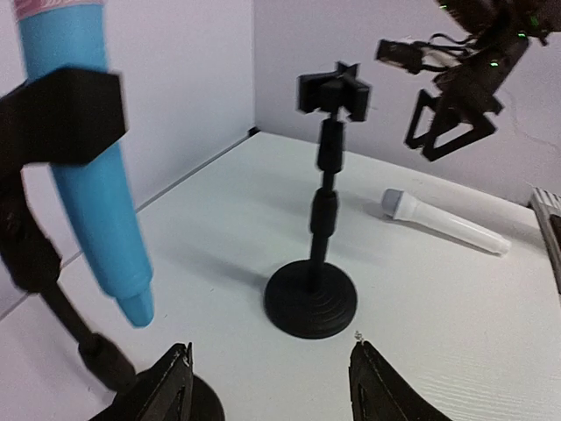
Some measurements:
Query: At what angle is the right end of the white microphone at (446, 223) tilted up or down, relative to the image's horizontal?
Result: Down by 22°.
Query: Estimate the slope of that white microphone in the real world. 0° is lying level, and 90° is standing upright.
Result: 6°.
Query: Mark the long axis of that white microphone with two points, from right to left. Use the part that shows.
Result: (509, 249) and (382, 198)
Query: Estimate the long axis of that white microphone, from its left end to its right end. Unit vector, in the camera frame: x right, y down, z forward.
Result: (0.89, 0.36, -0.29)
